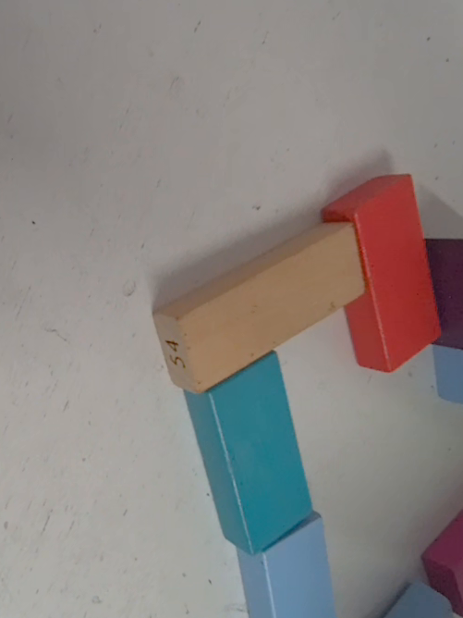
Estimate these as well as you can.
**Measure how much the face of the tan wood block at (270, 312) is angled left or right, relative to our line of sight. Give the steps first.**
Normal (right, down, forward): x=0.67, y=0.11, z=-0.74
Result: right by 45 degrees

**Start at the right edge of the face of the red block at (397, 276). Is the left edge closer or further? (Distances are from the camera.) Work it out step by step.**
Normal (right, down, forward): x=0.66, y=0.13, z=-0.74
Result: closer

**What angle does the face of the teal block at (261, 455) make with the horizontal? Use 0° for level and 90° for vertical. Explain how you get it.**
Normal (right, down, forward): x=0.68, y=0.13, z=-0.72
Up: x=0.68, y=0.13, z=-0.73
Result: 1 degree

